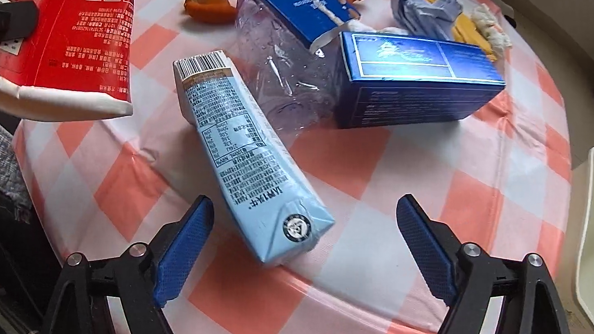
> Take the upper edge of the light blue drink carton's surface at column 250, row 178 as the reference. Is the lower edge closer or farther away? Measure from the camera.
closer
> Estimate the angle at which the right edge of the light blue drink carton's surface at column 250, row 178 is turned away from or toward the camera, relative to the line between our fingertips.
5° away
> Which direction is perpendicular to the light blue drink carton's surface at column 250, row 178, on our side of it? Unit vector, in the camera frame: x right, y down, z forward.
[0.05, -0.39, -0.92]
